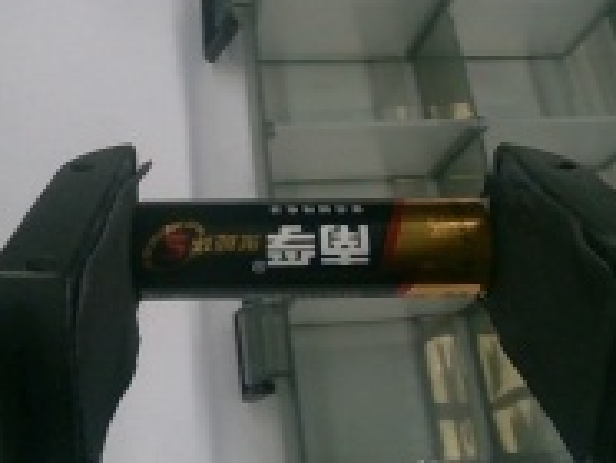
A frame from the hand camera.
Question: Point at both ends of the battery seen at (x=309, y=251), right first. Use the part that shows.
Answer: (x=490, y=251) and (x=134, y=251)

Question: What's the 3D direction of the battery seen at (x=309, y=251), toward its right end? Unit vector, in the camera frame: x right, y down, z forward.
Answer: (0.99, 0.00, 0.12)

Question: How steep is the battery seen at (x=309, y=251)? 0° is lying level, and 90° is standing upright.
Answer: 3 deg

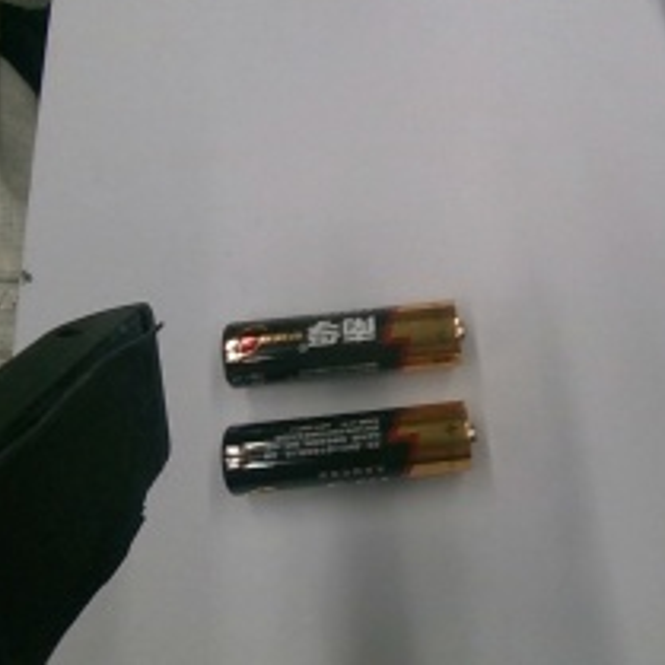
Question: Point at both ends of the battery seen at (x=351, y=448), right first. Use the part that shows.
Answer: (x=473, y=433) and (x=223, y=463)

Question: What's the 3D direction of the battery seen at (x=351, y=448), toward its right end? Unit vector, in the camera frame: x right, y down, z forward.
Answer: (0.99, -0.11, -0.09)

